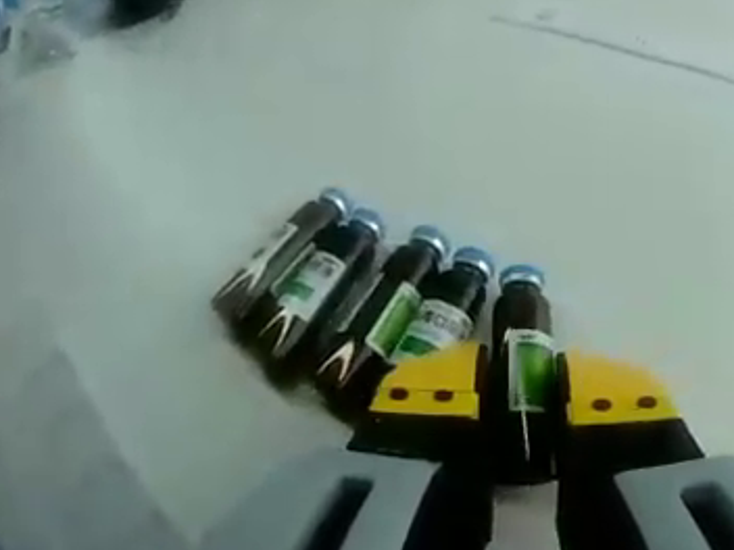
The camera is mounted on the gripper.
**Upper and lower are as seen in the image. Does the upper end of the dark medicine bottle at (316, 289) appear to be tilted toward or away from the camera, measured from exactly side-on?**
Away.

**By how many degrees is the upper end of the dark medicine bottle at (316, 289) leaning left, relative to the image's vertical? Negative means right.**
-36

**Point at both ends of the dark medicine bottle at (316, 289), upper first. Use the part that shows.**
(375, 212) and (261, 366)

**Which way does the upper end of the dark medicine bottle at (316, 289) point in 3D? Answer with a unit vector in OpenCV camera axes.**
[0.53, -0.75, 0.40]

